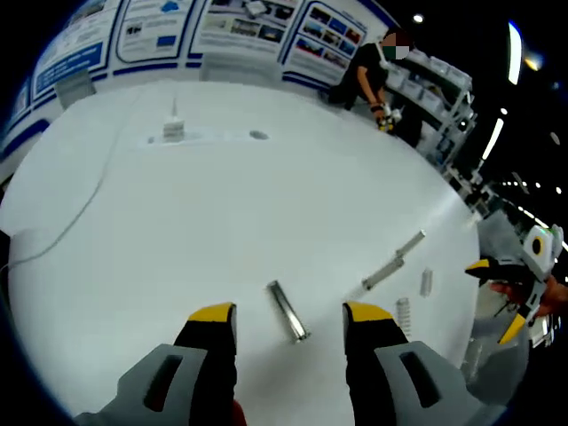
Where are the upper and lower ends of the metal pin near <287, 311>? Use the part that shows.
<271, 282> and <304, 339>
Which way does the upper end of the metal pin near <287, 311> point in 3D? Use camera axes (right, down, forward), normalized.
x=-0.47, y=-0.75, z=0.46
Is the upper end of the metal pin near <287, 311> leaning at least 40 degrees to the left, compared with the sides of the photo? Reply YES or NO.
NO
